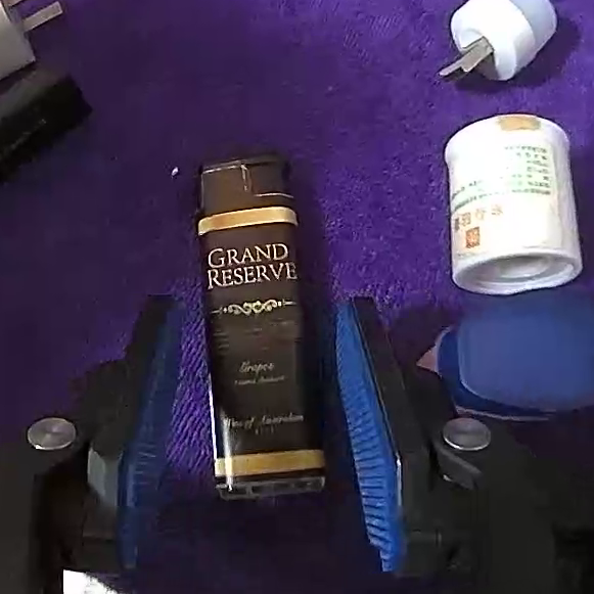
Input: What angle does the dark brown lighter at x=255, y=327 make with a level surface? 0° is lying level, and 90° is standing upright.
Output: 2°
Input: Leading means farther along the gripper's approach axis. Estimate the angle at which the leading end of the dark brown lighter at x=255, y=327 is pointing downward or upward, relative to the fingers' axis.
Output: 46° up
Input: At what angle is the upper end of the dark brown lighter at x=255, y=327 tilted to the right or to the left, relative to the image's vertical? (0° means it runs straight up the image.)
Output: 4° left
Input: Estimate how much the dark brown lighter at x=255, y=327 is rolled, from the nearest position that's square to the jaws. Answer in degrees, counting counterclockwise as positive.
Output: 6
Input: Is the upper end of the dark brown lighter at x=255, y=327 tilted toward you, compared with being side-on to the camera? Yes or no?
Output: no
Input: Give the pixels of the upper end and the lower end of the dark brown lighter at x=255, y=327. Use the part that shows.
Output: x=244, y=157 and x=268, y=496
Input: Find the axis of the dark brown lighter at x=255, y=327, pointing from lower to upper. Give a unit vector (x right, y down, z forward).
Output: x=-0.09, y=-0.96, z=0.27
